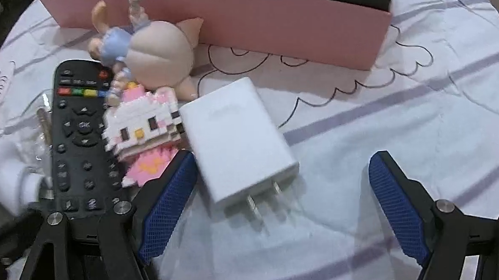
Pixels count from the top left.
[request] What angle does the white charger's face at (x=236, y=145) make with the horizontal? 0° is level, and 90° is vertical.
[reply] 1°
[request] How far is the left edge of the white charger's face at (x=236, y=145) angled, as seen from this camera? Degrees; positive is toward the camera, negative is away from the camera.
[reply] -11
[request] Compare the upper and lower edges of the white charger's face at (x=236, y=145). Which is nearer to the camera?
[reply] Lower
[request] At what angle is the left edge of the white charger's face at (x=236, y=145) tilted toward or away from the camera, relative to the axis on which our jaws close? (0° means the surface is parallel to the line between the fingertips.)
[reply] 2° away
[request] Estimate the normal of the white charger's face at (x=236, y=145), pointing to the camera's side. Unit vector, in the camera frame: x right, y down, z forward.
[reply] [-0.14, -0.34, -0.93]
